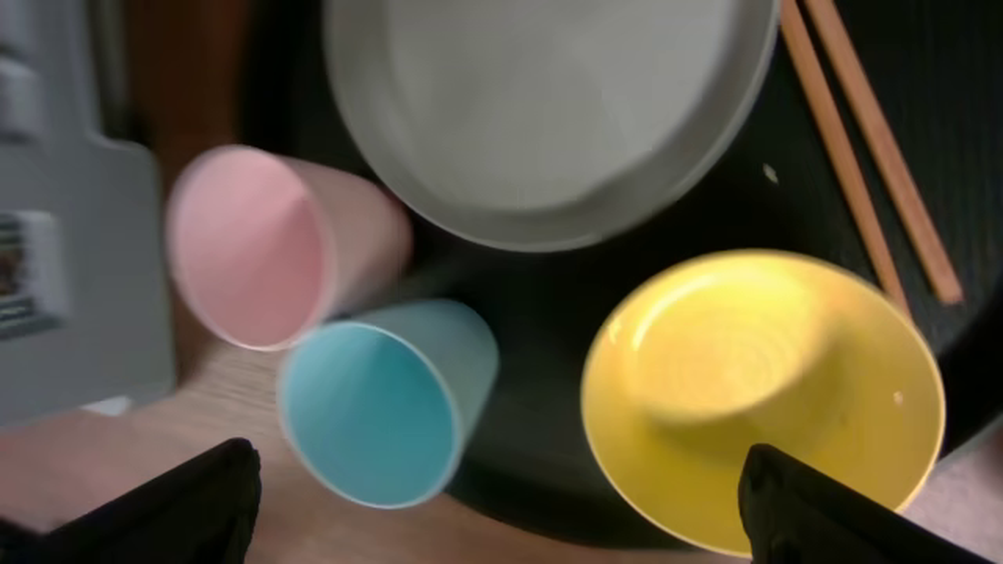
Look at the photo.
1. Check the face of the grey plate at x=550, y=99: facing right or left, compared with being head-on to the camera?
Left
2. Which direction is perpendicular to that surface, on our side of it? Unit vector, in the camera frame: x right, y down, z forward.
[-0.29, 0.21, -0.93]
